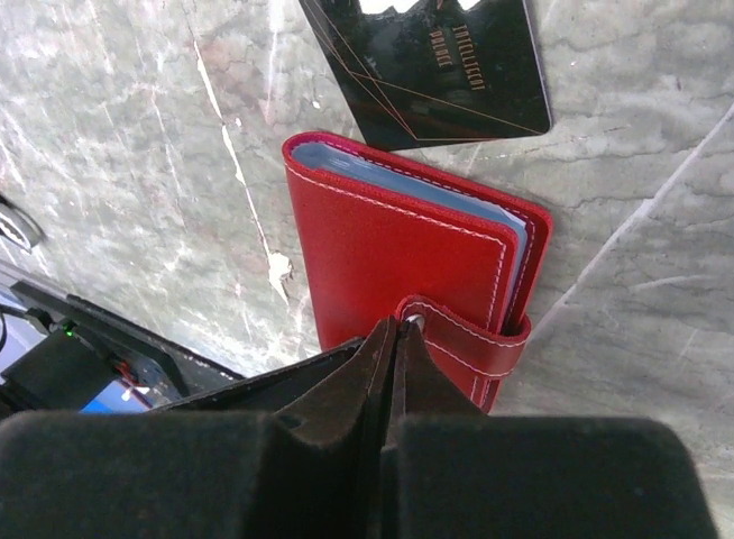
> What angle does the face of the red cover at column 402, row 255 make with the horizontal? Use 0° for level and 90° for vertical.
1°
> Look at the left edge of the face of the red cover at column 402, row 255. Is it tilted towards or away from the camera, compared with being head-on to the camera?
Away
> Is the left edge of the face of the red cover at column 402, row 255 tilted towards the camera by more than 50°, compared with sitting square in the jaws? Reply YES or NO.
NO
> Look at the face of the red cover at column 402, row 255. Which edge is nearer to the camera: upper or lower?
Upper
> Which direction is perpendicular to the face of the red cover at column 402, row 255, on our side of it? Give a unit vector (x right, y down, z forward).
[-0.51, 0.64, -0.57]
